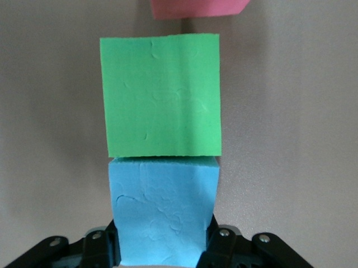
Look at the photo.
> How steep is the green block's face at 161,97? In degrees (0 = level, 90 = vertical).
1°
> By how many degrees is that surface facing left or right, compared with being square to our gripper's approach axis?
1° left
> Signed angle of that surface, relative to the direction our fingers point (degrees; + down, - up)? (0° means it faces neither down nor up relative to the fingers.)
1
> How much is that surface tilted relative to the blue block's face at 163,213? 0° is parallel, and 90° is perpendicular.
2°
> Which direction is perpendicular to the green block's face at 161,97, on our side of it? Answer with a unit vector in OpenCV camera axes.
[-0.01, 0.13, -0.99]
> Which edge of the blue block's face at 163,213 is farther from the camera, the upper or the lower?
the lower edge
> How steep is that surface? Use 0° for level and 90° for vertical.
2°
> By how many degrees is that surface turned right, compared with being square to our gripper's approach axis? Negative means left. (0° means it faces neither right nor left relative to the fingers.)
-1
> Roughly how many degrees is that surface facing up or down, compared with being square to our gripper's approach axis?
3° down
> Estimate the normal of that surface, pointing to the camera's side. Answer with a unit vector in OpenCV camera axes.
[-0.02, 0.16, -0.99]
